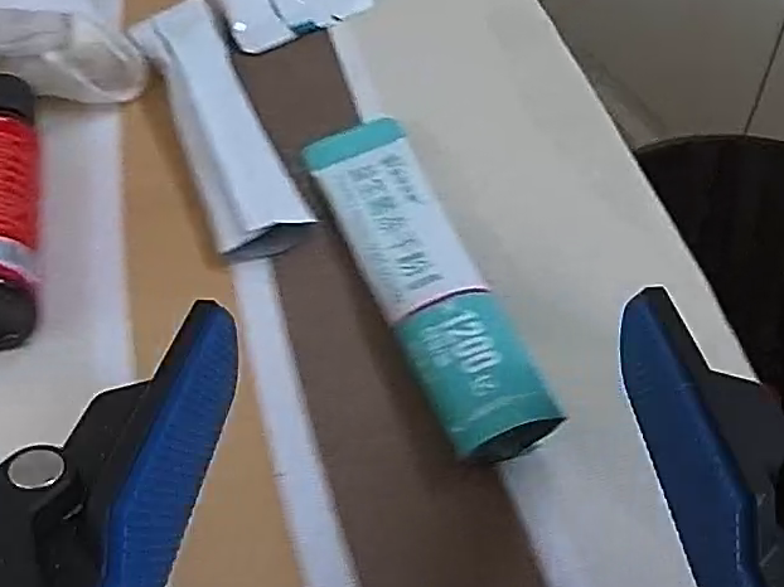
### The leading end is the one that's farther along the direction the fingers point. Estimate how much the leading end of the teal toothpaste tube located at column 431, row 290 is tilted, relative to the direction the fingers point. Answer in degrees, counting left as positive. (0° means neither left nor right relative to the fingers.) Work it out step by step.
Ends: upper column 350, row 123; lower column 515, row 454
Axis, lower to upper (right, down, forward): [-0.31, -0.71, 0.63]
Fingers: [0.03, -0.47, 0.88]
Result: 21

